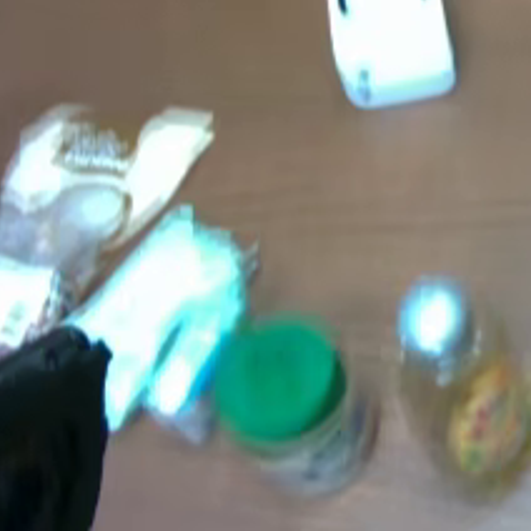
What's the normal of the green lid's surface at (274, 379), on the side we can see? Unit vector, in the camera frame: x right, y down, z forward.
x=-0.38, y=-0.50, z=-0.78
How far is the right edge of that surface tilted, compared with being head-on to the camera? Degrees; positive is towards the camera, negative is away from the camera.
24
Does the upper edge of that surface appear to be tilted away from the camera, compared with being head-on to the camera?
yes
